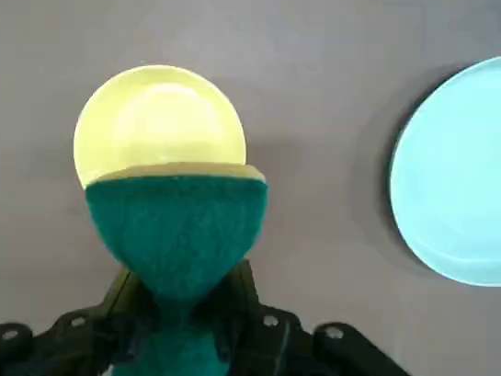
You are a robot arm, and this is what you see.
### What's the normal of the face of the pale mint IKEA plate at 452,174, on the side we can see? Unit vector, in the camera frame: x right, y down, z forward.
(0.14, 0.21, -0.97)

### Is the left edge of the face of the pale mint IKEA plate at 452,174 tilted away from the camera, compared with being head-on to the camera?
No

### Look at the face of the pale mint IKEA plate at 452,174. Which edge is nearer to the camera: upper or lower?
Upper

